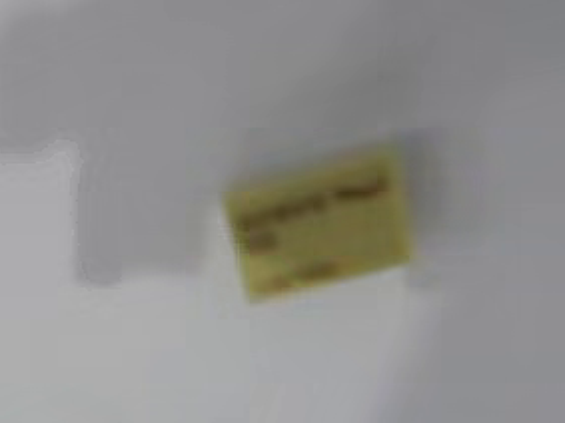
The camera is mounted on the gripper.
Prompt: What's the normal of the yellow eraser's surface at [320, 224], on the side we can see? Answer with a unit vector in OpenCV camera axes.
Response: x=0.07, y=0.05, z=-1.00

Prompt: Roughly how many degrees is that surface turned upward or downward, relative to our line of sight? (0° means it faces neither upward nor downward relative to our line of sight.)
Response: 3° downward

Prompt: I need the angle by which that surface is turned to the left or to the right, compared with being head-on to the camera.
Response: 6° to the right

